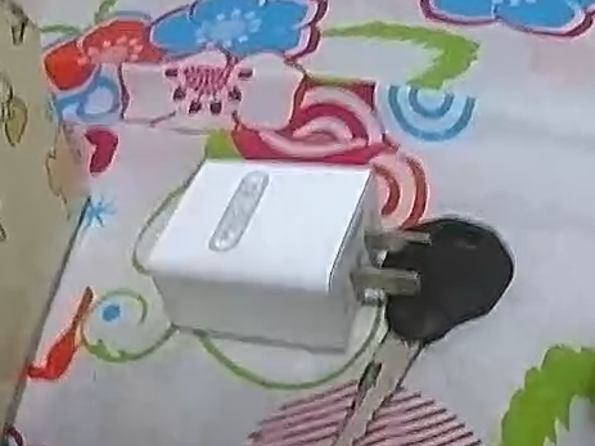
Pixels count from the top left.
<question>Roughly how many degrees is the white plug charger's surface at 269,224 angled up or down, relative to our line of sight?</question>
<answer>up by 48 deg</answer>
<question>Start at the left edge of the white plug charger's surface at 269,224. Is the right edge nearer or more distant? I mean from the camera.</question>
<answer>nearer</answer>
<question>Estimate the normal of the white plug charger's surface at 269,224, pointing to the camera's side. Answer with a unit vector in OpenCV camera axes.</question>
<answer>(-0.17, -0.73, -0.67)</answer>
